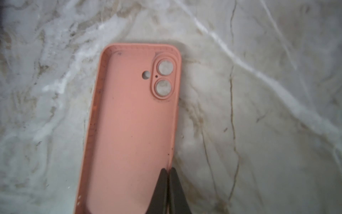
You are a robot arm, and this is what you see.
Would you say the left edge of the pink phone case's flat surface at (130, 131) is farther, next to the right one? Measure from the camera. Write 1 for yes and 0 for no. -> 1
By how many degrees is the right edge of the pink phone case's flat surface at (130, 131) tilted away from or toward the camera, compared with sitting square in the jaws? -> Toward by 8 degrees
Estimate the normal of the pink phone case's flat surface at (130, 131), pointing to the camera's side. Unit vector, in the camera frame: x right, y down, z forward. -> (-0.11, -0.12, -0.99)
